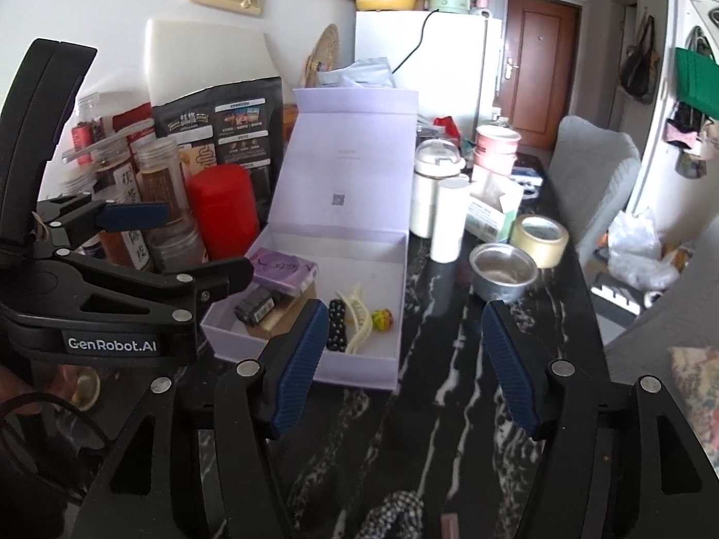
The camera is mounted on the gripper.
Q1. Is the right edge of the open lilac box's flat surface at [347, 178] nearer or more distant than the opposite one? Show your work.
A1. Normal (right, down, forward): x=-0.13, y=-0.22, z=-0.97
Result: Nearer

